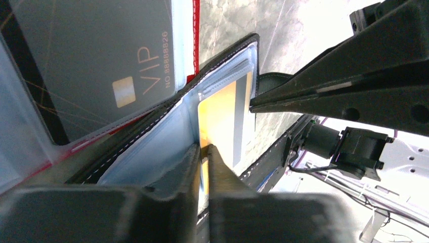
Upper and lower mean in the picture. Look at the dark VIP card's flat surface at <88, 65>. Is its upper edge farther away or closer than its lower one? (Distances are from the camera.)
Closer.
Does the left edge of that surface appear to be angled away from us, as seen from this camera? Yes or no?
No.
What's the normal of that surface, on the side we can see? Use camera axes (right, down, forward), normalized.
[0.79, 0.38, -0.49]
